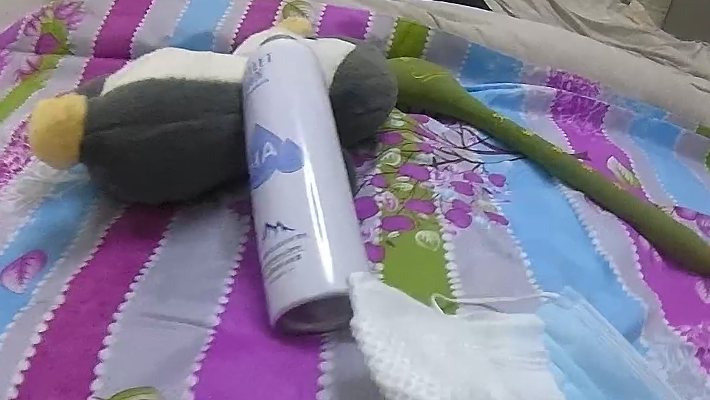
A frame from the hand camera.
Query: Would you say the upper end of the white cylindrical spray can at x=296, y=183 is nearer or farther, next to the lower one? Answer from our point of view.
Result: Farther.
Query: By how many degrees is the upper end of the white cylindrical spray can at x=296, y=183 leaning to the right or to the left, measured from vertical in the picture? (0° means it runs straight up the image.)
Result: 9° to the left.
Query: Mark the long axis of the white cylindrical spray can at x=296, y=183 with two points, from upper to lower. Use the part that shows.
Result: x=277, y=35 and x=324, y=331
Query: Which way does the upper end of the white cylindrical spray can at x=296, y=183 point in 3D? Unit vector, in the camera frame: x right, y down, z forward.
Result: [-0.19, -0.82, 0.54]
